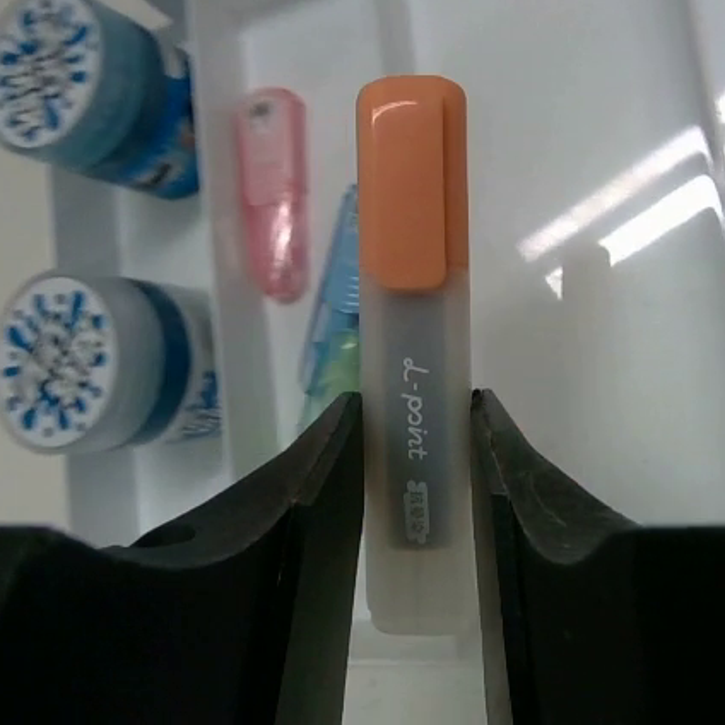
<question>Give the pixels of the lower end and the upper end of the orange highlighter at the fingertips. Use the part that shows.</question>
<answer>(418, 634) and (416, 76)</answer>
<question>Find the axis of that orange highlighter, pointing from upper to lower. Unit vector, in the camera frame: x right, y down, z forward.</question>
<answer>[0.01, 0.99, 0.14]</answer>
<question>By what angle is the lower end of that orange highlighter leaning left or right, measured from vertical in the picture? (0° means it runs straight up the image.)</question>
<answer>0 deg</answer>
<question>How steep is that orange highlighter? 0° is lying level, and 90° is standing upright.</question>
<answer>9 deg</answer>
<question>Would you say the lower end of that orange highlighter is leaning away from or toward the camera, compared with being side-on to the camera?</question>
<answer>Away</answer>
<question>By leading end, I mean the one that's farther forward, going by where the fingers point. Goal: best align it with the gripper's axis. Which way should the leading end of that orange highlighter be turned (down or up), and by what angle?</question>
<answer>Turn it 44 deg down</answer>
